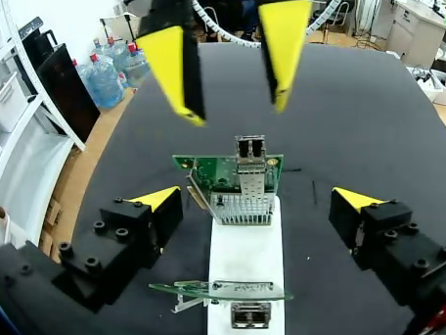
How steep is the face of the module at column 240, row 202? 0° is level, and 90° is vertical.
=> 88°.
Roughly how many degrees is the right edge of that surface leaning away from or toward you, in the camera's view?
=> Toward me by 5°.
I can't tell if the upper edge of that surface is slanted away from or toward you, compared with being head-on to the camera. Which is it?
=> Toward me.
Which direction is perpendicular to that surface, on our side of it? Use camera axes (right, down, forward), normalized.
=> [-0.09, 0.85, -0.52]
